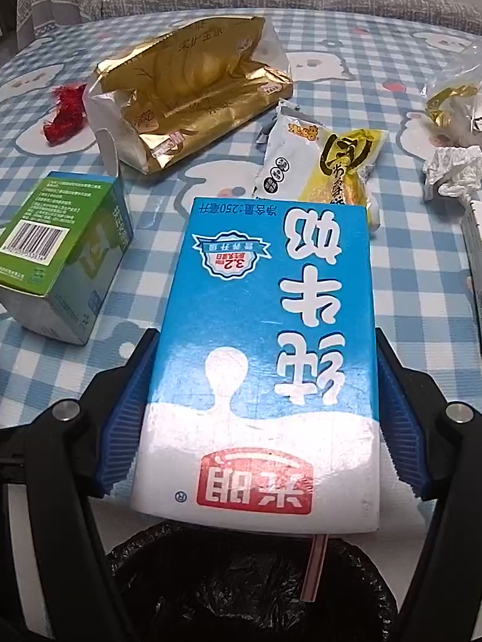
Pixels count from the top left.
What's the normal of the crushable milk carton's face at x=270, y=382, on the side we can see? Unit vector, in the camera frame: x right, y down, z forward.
[-0.08, -0.43, -0.90]
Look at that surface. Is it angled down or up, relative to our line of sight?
Up
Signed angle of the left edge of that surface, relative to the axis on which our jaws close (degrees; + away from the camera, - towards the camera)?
1
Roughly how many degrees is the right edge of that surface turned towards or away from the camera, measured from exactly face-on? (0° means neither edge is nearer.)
1 deg towards the camera
